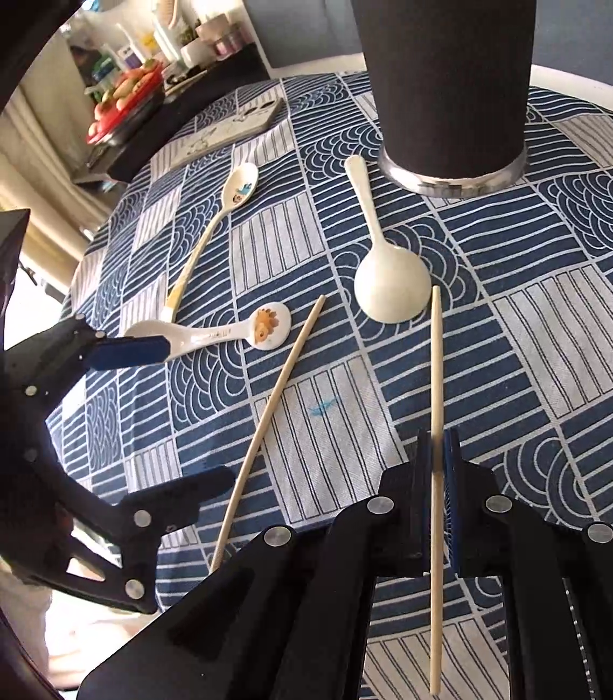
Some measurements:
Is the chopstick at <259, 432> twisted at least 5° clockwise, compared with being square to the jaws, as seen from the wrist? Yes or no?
yes
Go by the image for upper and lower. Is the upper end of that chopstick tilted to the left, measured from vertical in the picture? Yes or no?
no
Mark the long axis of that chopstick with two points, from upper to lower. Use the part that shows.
<325, 295> and <213, 574>
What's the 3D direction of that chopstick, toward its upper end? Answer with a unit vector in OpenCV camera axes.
(0.45, -0.89, 0.12)
